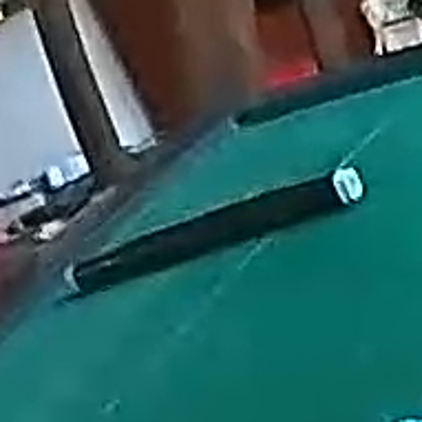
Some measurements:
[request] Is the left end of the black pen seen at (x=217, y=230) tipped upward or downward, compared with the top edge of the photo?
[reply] Down.
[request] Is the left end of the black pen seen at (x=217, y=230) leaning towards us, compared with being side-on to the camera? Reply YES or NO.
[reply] NO
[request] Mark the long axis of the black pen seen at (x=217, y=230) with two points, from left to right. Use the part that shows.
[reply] (x=71, y=282) and (x=364, y=183)
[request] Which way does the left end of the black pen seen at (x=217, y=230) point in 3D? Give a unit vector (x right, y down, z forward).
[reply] [-0.81, 0.28, 0.52]
